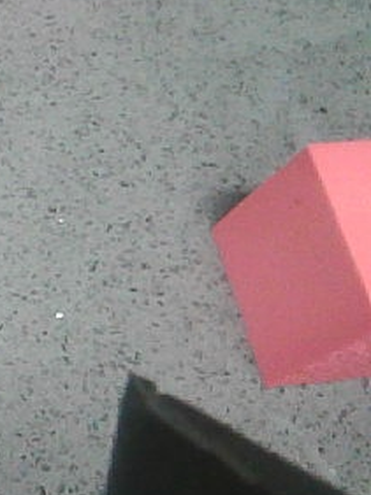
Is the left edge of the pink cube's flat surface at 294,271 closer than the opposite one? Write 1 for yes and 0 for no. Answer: 0
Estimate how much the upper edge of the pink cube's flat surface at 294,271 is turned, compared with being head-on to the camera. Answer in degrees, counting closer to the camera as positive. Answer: 7
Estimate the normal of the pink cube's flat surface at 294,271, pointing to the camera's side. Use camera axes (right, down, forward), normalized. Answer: x=-0.86, y=0.07, z=-0.51
